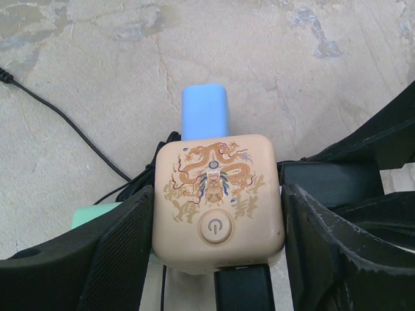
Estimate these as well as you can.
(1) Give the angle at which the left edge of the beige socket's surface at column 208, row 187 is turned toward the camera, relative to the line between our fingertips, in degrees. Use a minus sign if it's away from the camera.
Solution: -3
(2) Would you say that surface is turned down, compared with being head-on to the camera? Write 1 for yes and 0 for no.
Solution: 0
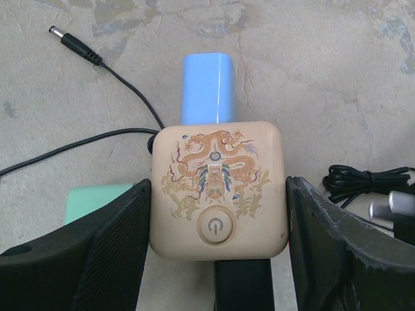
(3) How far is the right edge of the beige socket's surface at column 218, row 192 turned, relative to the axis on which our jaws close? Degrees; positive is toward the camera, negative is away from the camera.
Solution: 4
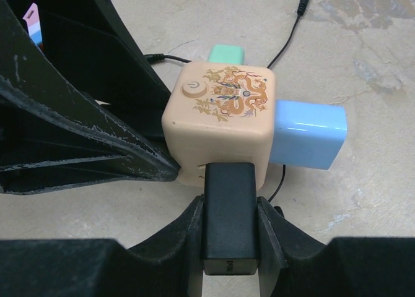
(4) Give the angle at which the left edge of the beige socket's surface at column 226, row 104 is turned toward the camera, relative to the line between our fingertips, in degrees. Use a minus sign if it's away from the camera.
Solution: 2
